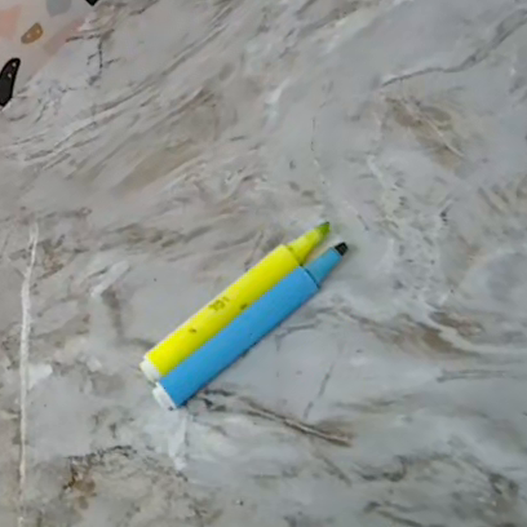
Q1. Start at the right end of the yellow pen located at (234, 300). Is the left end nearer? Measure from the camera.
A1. yep

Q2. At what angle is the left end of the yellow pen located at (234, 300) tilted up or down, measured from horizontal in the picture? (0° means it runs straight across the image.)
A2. down by 38°

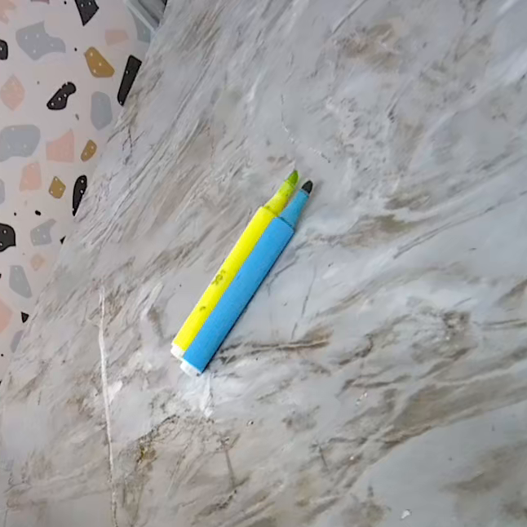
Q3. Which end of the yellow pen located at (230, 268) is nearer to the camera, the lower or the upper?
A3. lower

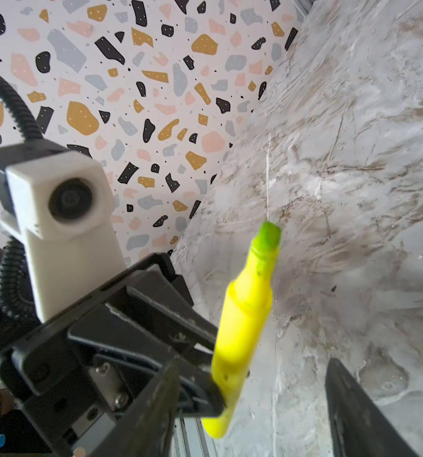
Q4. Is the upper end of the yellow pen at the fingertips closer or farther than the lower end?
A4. closer

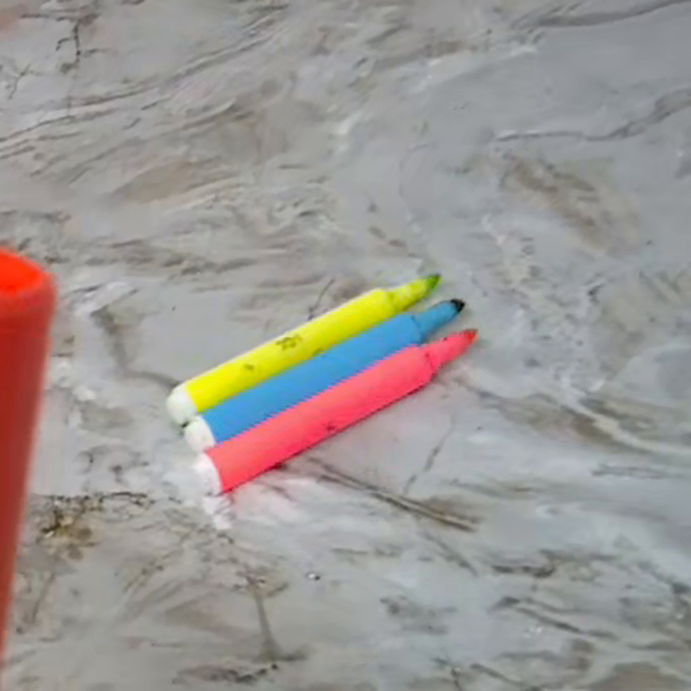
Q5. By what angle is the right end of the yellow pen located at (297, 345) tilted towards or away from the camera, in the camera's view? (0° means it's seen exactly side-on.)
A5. away by 29°

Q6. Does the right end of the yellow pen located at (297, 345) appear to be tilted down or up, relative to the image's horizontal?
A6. up

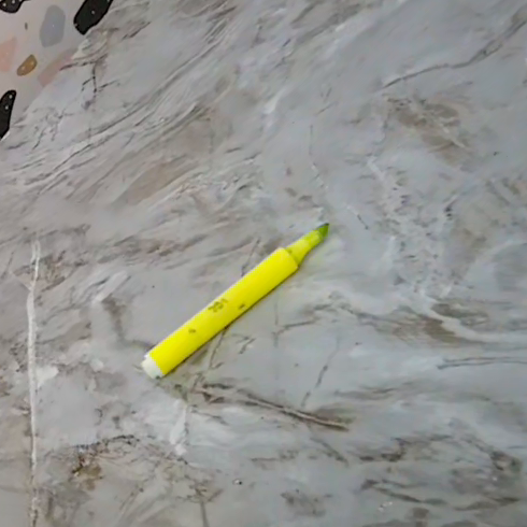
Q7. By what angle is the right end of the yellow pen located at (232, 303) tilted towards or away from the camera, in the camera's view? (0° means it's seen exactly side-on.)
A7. away by 13°

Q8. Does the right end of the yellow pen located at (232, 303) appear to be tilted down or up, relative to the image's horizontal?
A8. up

